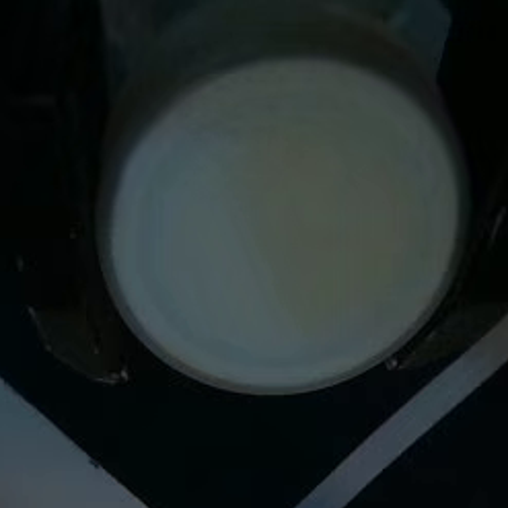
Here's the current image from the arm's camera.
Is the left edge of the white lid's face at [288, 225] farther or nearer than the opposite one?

nearer

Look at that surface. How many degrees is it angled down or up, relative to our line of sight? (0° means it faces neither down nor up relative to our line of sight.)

18 degrees down

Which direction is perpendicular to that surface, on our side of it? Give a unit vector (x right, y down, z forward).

[0.12, 0.33, -0.94]

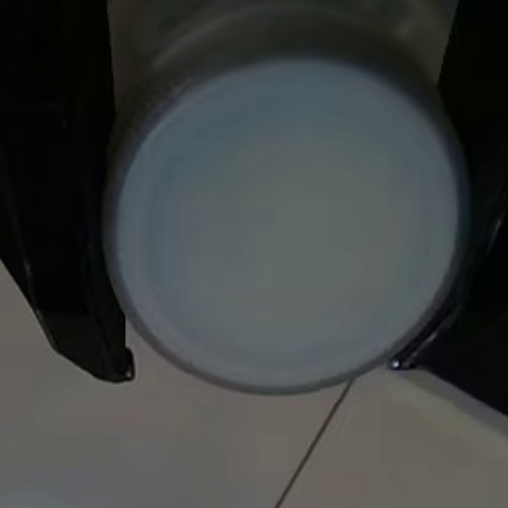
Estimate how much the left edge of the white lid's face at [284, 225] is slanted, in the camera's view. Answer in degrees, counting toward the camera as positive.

7

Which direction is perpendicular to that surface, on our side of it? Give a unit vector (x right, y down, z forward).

[0.07, 0.44, -0.90]

